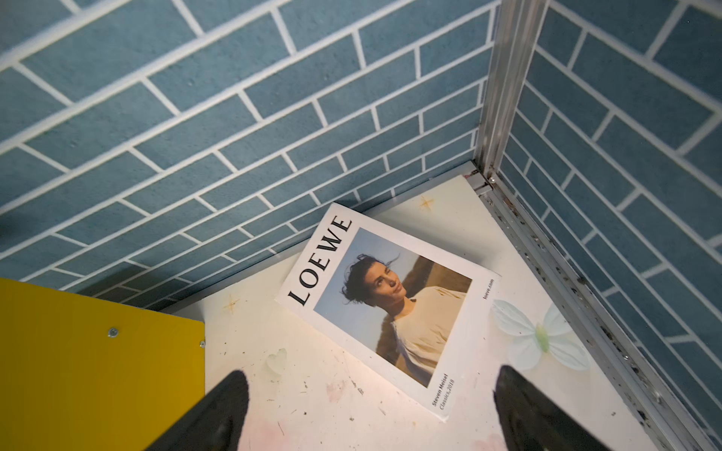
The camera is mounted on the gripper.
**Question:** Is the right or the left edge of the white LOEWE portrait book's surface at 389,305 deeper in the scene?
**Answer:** left

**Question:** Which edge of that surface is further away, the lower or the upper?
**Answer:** upper

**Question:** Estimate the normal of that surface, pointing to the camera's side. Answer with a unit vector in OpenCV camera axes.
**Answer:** [-0.26, -0.43, -0.86]

